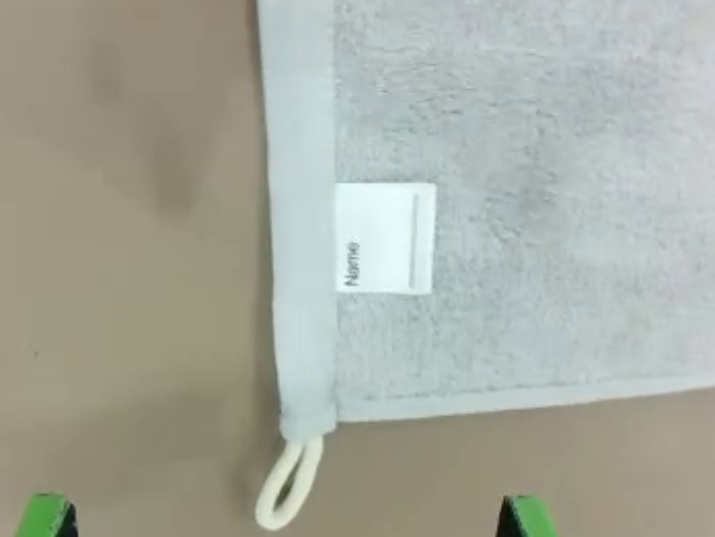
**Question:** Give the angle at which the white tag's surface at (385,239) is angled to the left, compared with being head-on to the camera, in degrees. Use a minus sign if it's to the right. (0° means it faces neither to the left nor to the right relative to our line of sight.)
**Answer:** -14

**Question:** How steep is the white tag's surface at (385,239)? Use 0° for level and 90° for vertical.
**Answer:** 0 degrees

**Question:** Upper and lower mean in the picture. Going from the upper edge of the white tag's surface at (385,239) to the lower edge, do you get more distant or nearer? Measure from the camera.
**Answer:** more distant

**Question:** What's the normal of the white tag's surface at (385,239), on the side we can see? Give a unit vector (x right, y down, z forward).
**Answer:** x=0.19, y=0.35, z=-0.92

